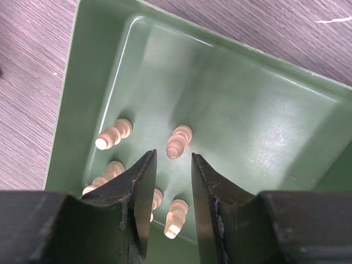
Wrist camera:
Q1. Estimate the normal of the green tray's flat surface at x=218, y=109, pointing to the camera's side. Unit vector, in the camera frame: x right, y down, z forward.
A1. (-0.19, 0.33, -0.93)

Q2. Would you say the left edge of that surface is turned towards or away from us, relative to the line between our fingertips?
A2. away from us

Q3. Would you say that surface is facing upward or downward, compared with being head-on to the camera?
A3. downward

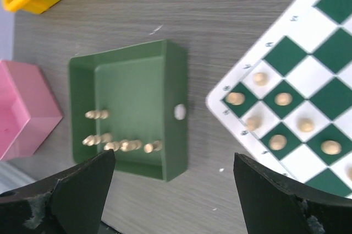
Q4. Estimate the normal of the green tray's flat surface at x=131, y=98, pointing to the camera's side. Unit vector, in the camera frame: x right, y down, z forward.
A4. (-0.46, 0.02, -0.89)

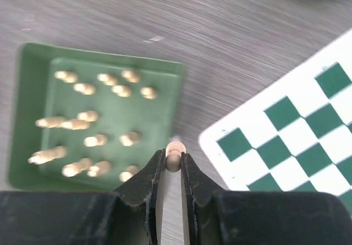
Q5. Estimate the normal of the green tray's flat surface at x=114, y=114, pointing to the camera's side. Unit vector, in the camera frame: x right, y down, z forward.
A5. (-0.09, 0.04, -0.99)

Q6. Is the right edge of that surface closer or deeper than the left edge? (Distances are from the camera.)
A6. closer

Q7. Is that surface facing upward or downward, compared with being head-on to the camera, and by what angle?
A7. 0 degrees

